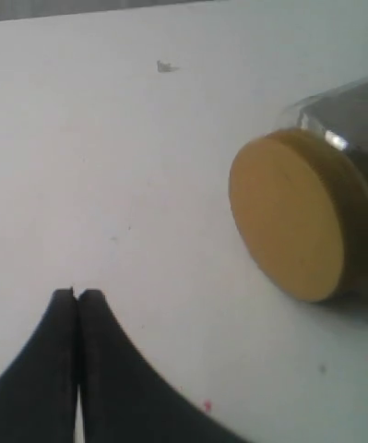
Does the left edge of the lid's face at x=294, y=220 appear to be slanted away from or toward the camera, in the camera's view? Away.
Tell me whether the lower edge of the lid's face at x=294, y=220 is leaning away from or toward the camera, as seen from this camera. Away.
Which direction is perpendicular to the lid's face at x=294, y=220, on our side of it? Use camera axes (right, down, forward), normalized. x=-0.85, y=0.28, z=-0.45
